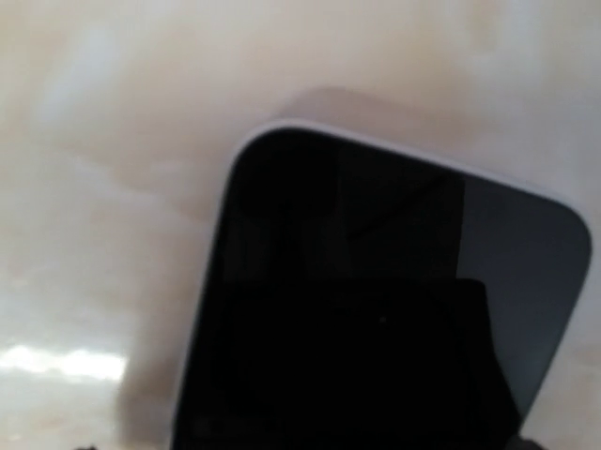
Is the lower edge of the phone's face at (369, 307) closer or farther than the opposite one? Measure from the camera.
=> farther
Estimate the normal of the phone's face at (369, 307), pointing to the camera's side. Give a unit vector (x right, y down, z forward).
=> (-0.01, 0.09, -1.00)
